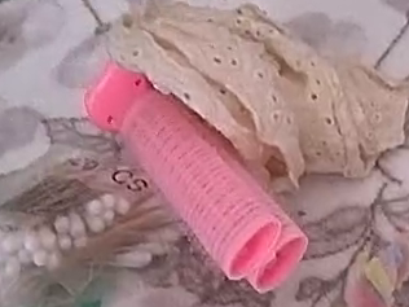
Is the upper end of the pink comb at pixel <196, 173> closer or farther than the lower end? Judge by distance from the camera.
Farther.
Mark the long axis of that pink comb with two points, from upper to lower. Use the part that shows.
<107, 69> and <285, 279>
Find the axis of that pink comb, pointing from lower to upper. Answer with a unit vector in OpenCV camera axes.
(-0.45, -0.50, 0.74)
